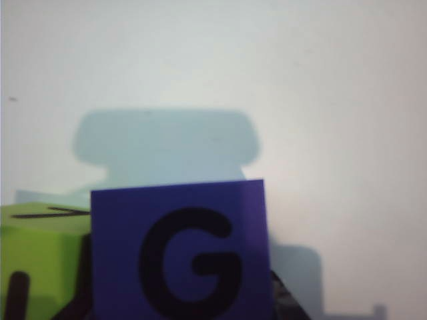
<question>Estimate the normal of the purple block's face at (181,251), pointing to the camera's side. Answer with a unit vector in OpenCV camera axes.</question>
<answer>x=0.01, y=-0.05, z=-1.00</answer>
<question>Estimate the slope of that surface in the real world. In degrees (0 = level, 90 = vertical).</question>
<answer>4°</answer>
